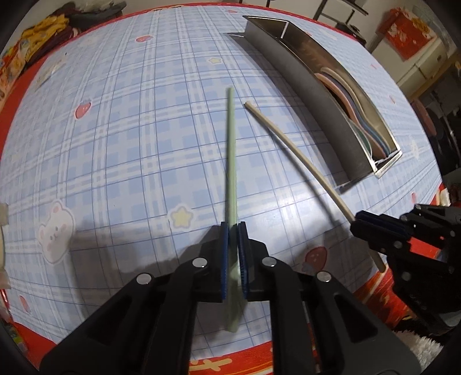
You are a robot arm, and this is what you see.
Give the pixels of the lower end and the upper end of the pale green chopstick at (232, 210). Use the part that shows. (233, 332) and (230, 86)
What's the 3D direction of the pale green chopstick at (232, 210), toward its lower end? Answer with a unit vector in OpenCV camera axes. [0.01, 0.96, -0.27]
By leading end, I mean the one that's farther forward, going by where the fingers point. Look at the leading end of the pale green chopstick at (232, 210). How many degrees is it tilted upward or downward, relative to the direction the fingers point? 58 degrees upward
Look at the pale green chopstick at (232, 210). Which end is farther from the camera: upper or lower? the upper end
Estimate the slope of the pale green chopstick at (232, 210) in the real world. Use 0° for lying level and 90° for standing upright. 0 degrees
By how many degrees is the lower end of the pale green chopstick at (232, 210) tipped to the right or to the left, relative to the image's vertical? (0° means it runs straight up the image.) 1 degree to the right
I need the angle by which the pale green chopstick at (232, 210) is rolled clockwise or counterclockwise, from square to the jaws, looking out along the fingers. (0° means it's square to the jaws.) 1 degree counterclockwise
